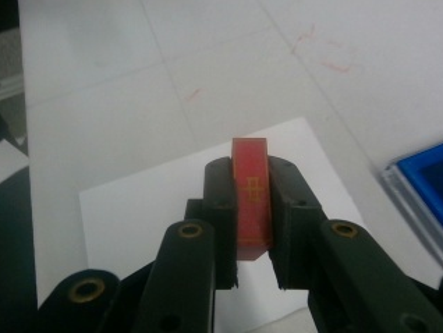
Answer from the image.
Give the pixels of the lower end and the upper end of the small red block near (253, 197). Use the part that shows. (256, 260) and (249, 138)
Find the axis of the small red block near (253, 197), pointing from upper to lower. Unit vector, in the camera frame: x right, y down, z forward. x=0.01, y=0.89, z=-0.46
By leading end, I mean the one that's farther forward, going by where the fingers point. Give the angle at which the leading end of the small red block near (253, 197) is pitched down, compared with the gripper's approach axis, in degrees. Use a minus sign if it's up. -44
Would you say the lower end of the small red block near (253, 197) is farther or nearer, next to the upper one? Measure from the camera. Nearer.
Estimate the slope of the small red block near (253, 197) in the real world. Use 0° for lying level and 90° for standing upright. 1 deg.
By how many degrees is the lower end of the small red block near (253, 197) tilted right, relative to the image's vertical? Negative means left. 4
